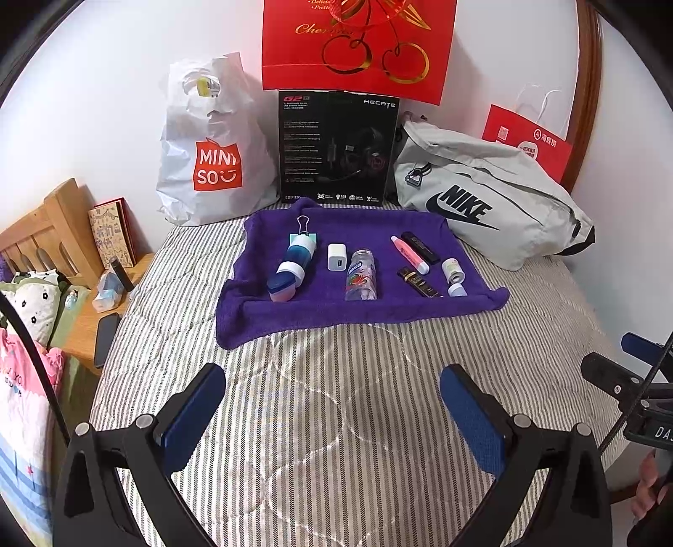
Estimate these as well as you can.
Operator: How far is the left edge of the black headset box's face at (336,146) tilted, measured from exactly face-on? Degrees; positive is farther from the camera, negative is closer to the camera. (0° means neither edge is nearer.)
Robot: -3
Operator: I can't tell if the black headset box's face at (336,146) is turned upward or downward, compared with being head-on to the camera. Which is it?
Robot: downward
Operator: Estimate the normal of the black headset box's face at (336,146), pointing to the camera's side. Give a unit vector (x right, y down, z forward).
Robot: [0.05, 0.70, -0.71]
